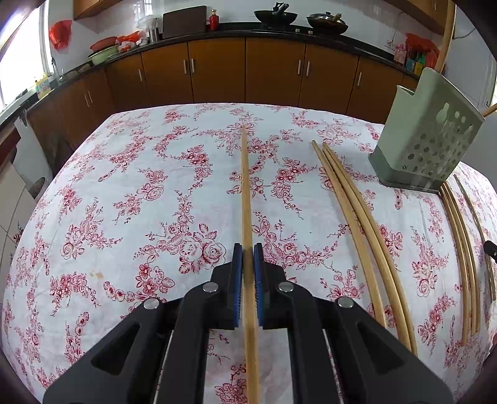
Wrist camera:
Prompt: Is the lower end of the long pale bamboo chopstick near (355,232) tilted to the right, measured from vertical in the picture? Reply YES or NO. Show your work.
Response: Ends: lower (381,328); upper (313,140)
Result: YES

